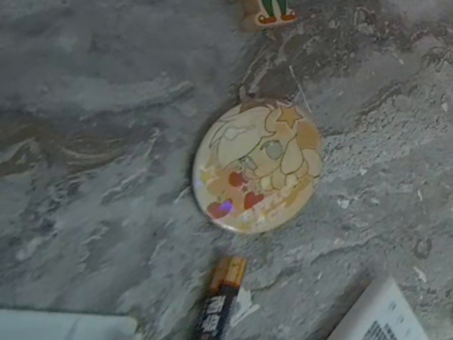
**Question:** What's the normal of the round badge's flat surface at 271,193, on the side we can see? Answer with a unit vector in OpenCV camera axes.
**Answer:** [0.59, -0.12, -0.80]

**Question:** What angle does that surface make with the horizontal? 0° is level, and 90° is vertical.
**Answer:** 4°.

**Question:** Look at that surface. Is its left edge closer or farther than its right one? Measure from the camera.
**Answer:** Closer.

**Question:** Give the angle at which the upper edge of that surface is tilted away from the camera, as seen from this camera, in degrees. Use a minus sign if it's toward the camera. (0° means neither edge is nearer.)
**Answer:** 8

